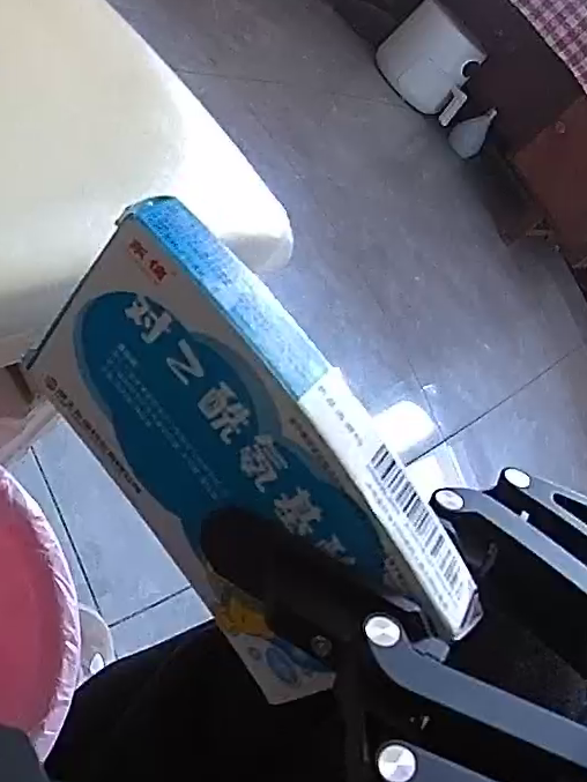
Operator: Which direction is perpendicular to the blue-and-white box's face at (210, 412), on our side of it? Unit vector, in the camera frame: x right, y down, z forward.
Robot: x=-0.39, y=0.33, z=-0.86
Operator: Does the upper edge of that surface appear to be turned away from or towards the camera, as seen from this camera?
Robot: Towards.
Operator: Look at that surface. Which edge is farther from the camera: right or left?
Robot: Left.
